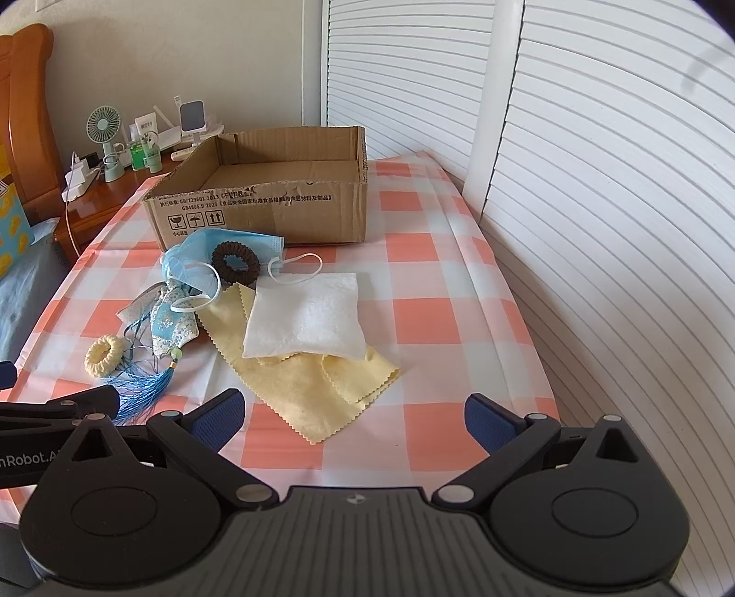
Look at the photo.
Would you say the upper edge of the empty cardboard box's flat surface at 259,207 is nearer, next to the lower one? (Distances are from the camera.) Yes.
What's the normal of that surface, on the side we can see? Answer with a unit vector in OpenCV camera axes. [0.05, 0.69, -0.72]
